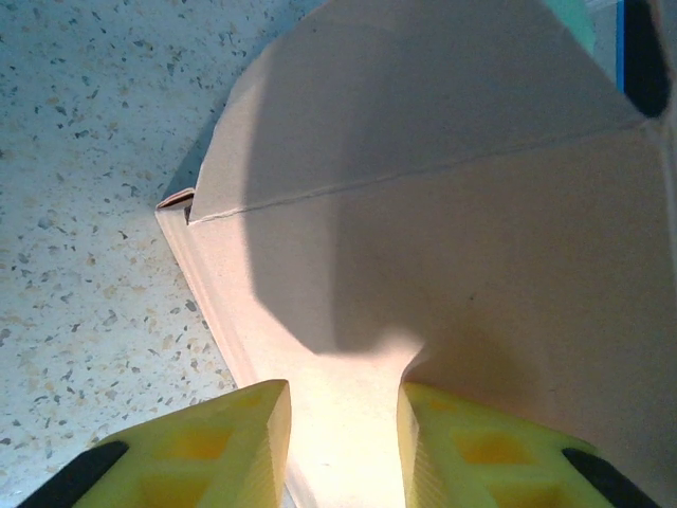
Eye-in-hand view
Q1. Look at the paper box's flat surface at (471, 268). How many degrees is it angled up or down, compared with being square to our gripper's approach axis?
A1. Down by 1°

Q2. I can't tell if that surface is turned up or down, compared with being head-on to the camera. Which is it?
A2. Down

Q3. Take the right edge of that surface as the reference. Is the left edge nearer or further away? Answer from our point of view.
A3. Further away

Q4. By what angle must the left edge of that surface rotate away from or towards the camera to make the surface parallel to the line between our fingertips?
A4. Turn it towards the camera by 33°

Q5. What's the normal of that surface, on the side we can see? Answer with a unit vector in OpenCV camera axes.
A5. [-0.56, 0.39, -0.73]

